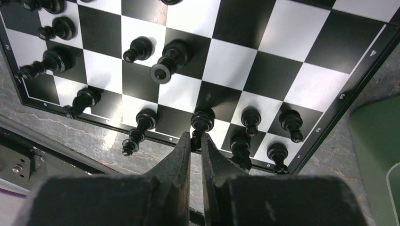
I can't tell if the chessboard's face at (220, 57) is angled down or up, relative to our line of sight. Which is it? down
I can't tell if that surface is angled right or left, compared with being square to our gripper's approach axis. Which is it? left
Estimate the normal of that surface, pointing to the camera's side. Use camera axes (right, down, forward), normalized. (-0.16, 0.55, -0.82)
